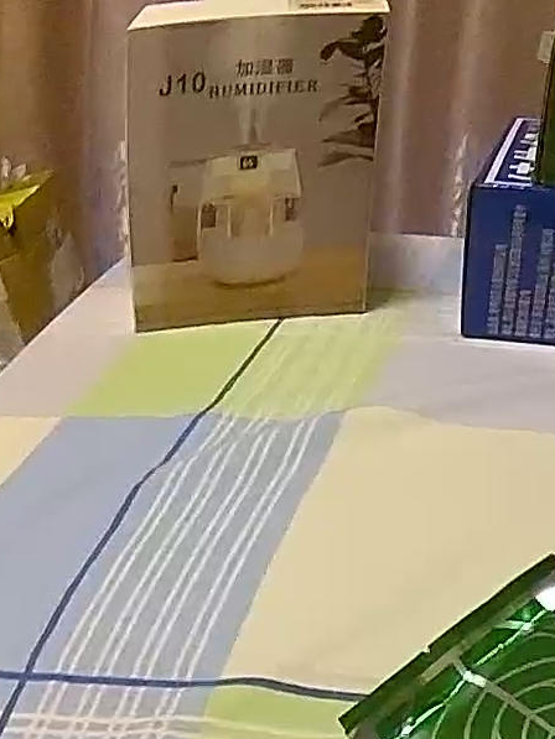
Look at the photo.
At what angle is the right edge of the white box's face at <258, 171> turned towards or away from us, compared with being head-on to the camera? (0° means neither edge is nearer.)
towards by 3°
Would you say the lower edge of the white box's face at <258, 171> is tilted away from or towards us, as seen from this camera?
away
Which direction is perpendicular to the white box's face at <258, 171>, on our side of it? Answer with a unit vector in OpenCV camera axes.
[-0.01, 0.42, -0.91]
